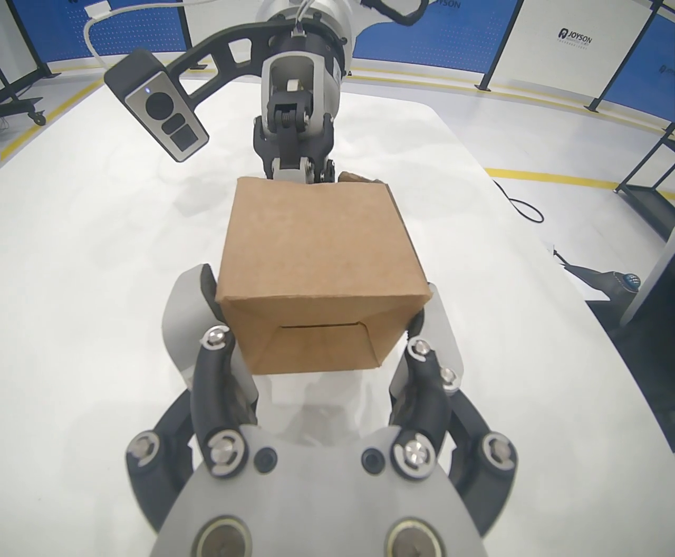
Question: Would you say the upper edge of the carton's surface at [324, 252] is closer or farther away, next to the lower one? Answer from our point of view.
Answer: farther away

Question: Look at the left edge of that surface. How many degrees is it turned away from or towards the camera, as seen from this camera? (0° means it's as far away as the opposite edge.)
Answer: 6° towards

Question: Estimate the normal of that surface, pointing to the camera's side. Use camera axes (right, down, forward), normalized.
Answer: x=0.12, y=-0.60, z=-0.79

